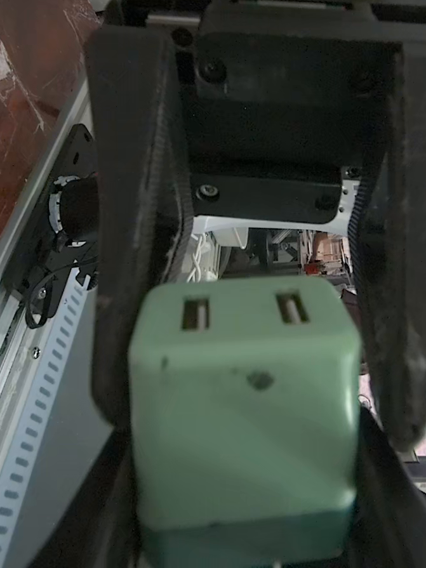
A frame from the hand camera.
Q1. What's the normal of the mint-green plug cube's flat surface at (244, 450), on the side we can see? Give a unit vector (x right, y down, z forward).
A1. [0.00, 0.32, -0.95]

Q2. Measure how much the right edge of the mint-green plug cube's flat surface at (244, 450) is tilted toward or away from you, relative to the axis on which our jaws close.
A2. 5 degrees away from me

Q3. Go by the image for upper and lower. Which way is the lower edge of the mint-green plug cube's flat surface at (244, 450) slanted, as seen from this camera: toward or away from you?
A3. away from me

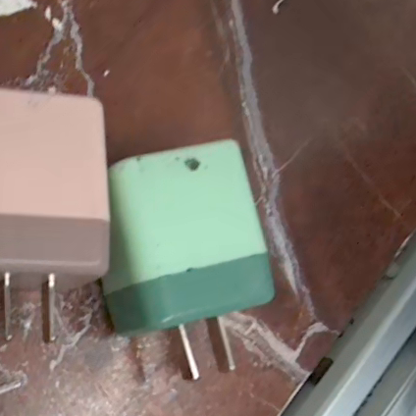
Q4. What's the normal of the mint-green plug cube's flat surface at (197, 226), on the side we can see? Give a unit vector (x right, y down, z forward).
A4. [0.52, -0.27, -0.81]

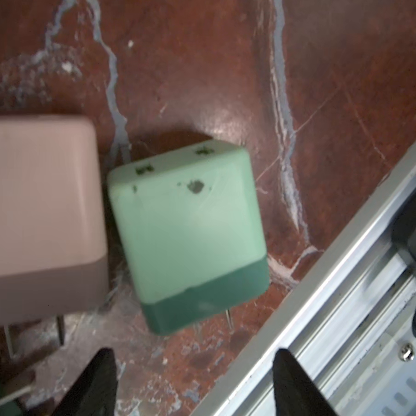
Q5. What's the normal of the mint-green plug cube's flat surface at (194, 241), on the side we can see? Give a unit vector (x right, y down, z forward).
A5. [0.31, 0.29, -0.90]

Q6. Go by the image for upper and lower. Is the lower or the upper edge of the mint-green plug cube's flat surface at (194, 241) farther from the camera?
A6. the lower edge

